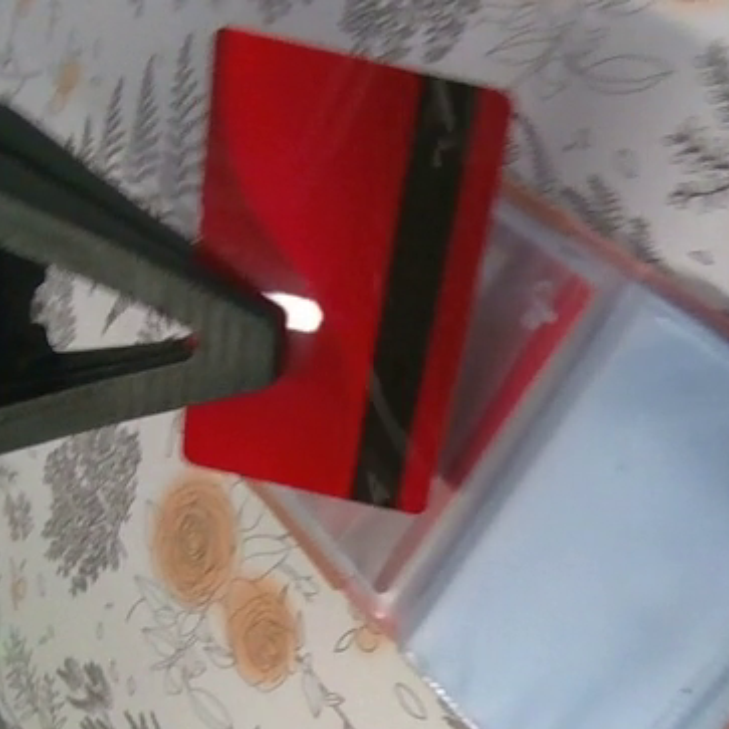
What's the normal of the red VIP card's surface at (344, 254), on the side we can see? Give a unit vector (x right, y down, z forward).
(-0.19, 0.27, -0.95)
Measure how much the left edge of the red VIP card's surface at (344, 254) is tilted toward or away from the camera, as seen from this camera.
Away by 12 degrees.
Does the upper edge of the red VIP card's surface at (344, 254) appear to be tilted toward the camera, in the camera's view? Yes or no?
Yes.
